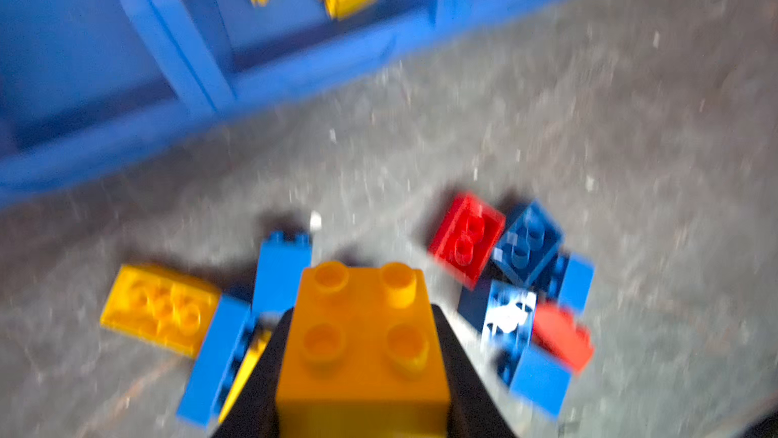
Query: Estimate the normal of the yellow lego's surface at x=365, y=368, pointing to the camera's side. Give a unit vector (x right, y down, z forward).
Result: [0.06, -0.76, -0.65]
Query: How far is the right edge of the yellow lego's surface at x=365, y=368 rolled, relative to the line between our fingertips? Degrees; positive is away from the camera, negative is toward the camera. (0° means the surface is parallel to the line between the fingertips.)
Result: 1
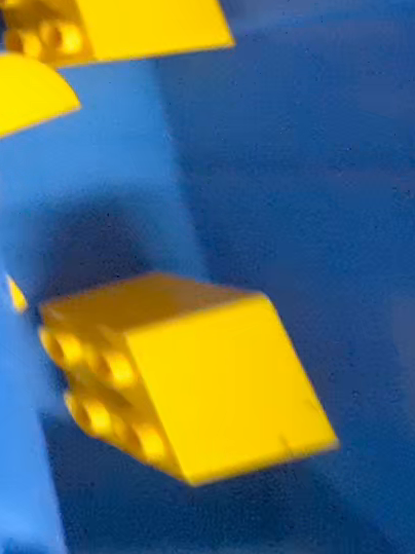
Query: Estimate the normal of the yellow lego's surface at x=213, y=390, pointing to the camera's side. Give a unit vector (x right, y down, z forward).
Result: [0.66, 0.07, -0.75]
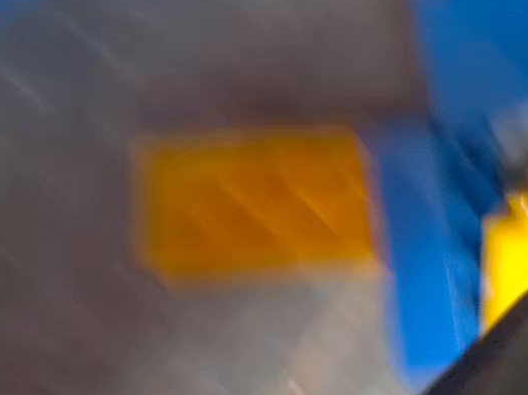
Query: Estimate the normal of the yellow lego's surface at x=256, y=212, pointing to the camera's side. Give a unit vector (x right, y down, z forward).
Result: [-0.53, 0.24, -0.81]
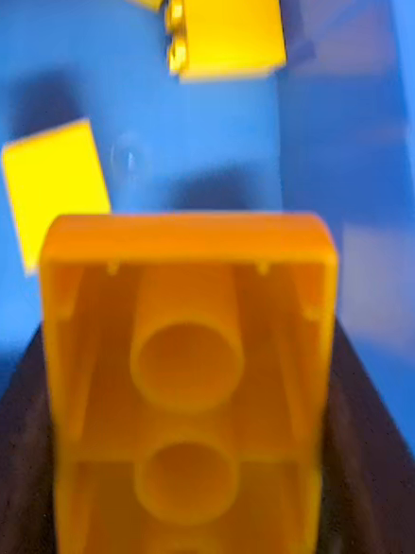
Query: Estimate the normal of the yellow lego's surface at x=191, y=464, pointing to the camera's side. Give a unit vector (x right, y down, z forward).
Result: [0.05, 0.51, -0.86]
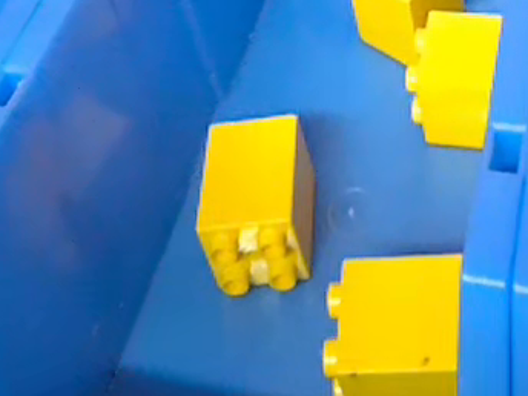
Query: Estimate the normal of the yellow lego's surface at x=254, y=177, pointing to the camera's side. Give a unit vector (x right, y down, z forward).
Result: [-0.21, -0.55, -0.81]
